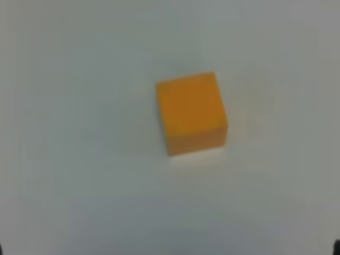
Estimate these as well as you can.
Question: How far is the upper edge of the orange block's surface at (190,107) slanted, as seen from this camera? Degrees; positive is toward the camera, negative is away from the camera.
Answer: -18

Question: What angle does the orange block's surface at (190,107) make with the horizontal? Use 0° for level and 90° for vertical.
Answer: 6 deg.

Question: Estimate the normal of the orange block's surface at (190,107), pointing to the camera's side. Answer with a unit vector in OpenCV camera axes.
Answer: x=-0.03, y=-0.26, z=-0.96

